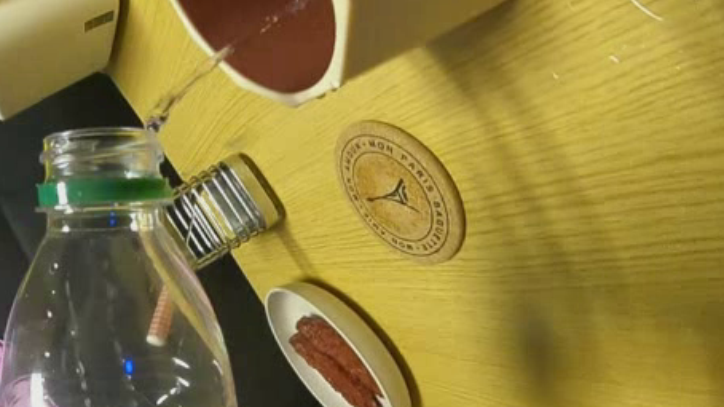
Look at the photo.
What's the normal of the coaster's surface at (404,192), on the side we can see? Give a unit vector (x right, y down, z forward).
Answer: [-0.74, 0.46, -0.49]
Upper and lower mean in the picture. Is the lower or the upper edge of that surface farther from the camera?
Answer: Lower.
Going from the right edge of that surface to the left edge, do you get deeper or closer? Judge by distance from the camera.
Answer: Deeper.
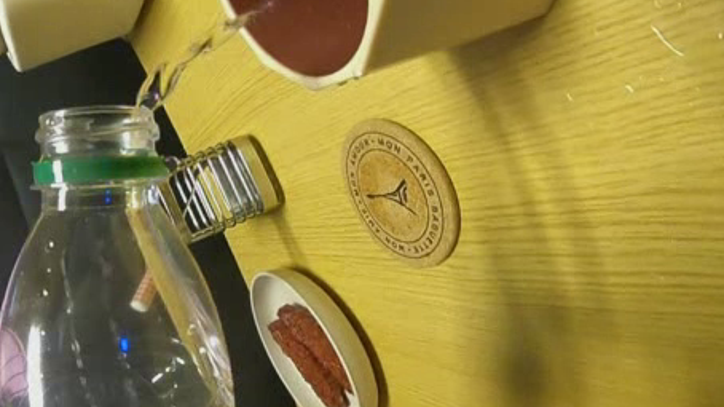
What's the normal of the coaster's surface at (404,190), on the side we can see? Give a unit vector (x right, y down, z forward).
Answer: [-0.79, 0.35, -0.50]
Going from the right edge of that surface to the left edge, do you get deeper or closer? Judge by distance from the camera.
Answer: Deeper.
